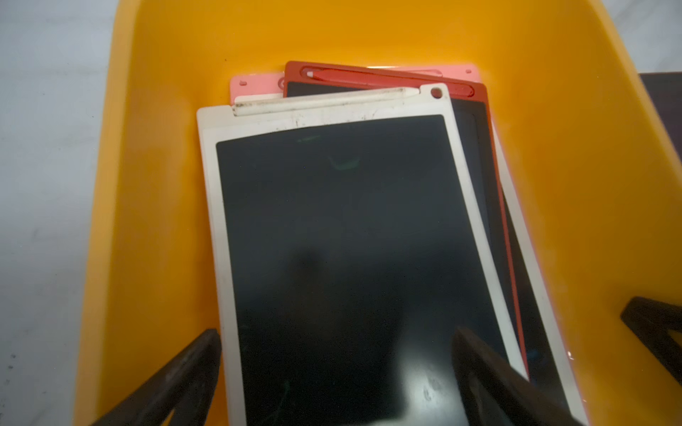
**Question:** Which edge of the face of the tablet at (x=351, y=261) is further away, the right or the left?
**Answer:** right

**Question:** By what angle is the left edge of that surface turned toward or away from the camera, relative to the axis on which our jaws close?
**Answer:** toward by 8 degrees

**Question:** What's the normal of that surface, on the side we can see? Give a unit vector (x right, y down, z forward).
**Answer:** (0.14, -0.17, -0.97)

